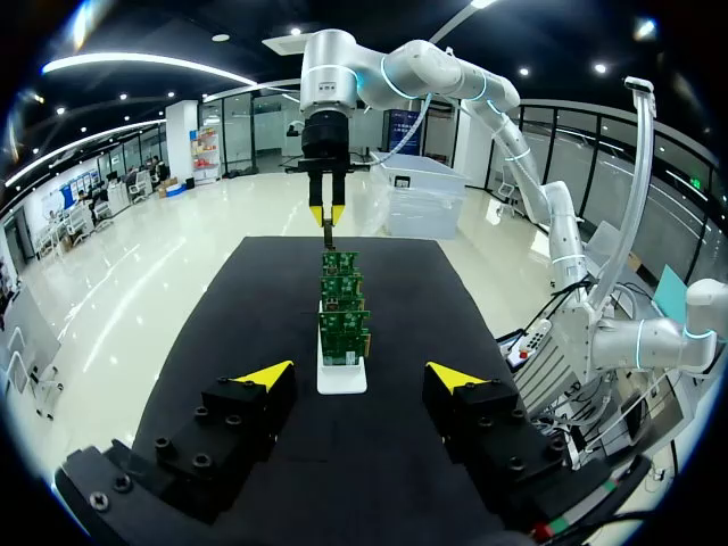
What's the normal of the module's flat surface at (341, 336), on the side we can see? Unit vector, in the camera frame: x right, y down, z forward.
(0.12, 0.53, -0.84)
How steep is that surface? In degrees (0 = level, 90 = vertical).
88 deg
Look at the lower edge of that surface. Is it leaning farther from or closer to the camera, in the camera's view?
Farther
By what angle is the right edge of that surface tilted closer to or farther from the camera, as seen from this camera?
Farther by 4 deg
